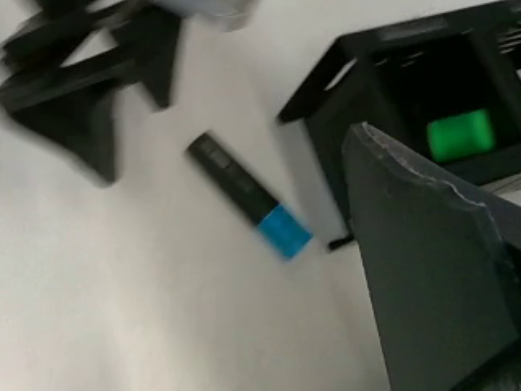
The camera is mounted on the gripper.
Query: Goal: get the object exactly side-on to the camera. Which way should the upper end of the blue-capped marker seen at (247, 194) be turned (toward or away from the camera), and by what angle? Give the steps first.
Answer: Ends: upper (195, 141); lower (301, 249)
Axis, lower to upper (right, down, forward): (-0.70, -0.71, 0.06)
Result: Turn it 5 degrees toward the camera.
